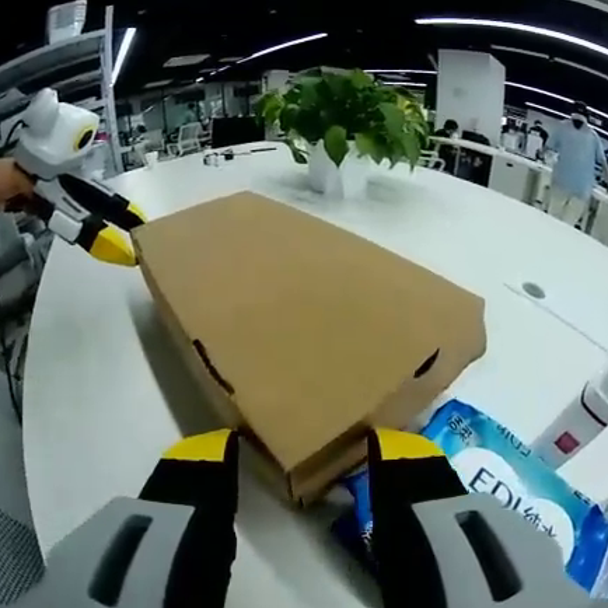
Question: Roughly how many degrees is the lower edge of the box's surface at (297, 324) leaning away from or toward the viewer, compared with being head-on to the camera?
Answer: 48 deg toward the viewer

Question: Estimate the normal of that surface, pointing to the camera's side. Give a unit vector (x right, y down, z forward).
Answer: (-0.01, -0.78, -0.62)

